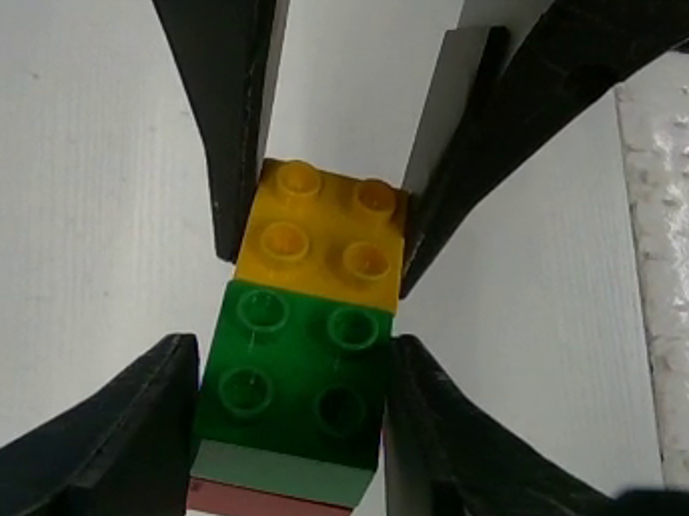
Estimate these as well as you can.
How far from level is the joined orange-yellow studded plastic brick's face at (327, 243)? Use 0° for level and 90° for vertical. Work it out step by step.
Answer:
Normal (right, down, forward): [0.17, -0.58, -0.80]
Up: [0.24, -0.29, -0.93]
Result: 19 degrees.
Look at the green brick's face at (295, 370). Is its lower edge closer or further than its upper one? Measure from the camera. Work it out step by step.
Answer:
Normal (right, down, forward): [0.18, -0.47, -0.87]
Result: Closer.
